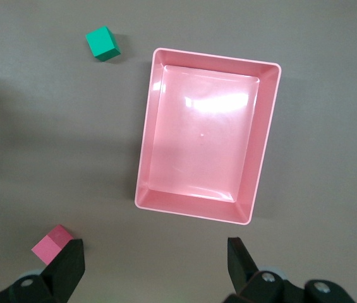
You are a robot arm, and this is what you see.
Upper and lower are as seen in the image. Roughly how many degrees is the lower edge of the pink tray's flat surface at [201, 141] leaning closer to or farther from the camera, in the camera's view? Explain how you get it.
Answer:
Normal (right, down, forward): [-0.05, 0.16, -0.99]
Result: farther by 7 deg
